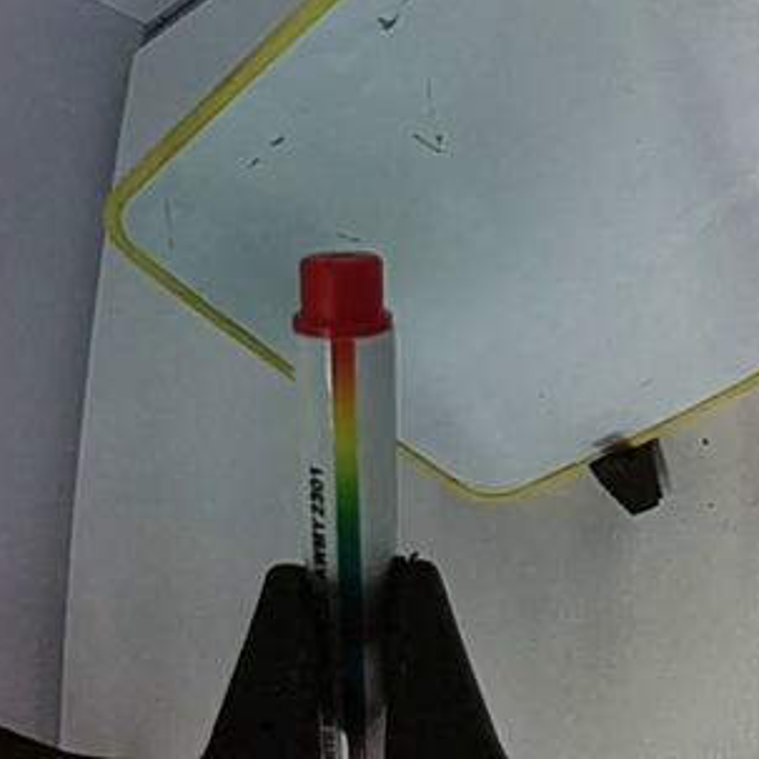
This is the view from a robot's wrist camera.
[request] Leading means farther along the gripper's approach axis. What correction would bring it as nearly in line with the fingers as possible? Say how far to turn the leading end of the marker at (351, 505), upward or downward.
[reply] turn it 58° downward
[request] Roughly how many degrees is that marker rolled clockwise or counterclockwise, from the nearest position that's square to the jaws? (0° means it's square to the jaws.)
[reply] 0°
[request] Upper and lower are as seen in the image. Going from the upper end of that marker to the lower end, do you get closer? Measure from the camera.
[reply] no
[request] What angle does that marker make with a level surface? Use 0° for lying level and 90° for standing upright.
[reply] 15°
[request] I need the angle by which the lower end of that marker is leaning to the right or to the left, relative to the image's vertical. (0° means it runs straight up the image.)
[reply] 0°
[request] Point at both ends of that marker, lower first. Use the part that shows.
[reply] (353, 758) and (350, 253)
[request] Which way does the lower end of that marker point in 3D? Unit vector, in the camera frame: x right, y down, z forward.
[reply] (0.00, 0.99, 0.15)
